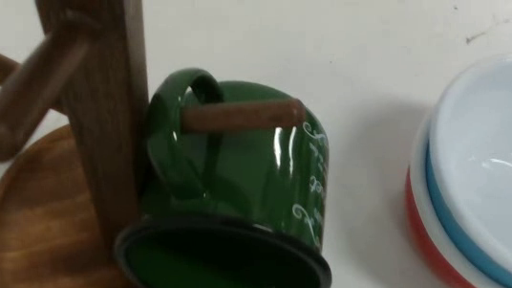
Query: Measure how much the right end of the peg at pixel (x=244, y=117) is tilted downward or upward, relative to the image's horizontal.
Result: 5° up
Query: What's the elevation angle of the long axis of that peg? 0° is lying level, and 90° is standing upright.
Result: 34°
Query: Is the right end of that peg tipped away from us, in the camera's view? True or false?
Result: false
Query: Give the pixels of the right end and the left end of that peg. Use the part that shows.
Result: (x=305, y=112) and (x=181, y=122)
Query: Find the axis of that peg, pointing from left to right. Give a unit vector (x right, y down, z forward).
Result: x=0.92, y=-0.07, z=-0.37
